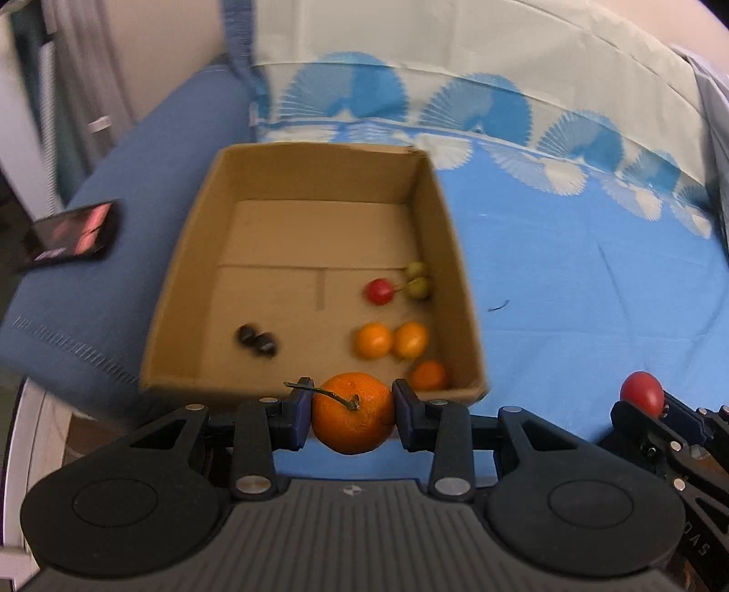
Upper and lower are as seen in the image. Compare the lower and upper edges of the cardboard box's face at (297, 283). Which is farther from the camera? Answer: upper
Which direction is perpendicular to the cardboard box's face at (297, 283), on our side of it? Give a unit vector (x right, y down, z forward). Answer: x=0.09, y=-0.55, z=-0.83
